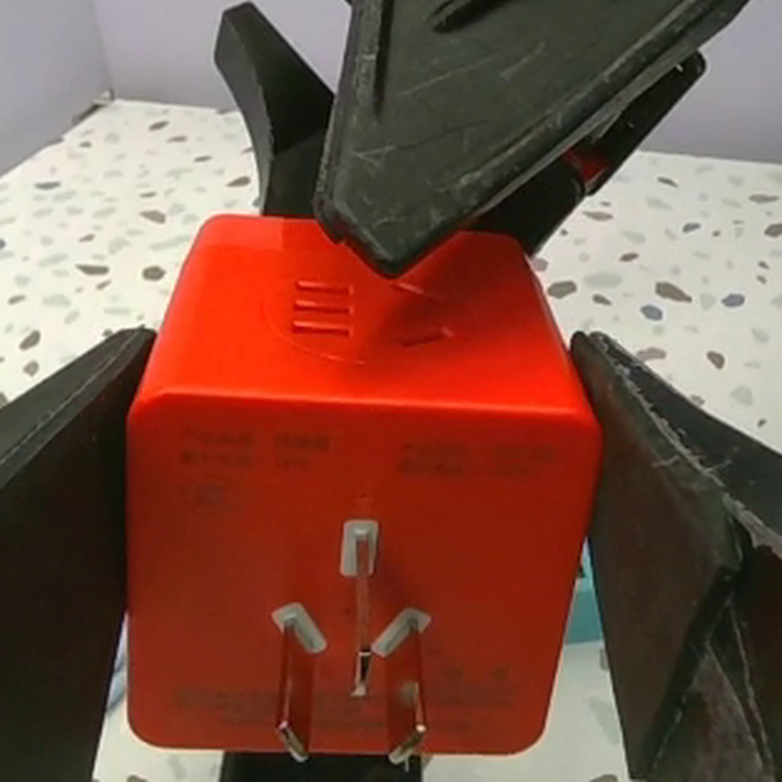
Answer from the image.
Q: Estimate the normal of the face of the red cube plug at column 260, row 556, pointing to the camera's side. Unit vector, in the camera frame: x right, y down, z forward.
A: (0.01, 0.45, -0.89)
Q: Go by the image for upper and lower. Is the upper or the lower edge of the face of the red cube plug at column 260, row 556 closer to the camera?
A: Upper.
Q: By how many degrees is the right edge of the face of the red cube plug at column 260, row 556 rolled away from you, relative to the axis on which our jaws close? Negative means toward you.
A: 1
